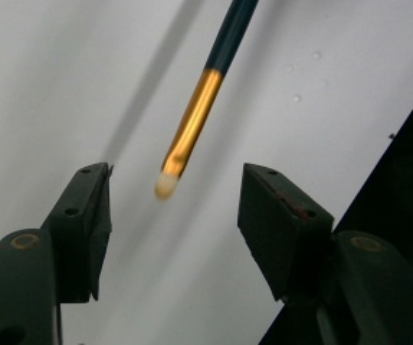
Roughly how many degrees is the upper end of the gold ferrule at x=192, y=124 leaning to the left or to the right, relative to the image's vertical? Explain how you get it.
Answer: Ends: upper x=213, y=69; lower x=171, y=175
Result: To the right by 22 degrees
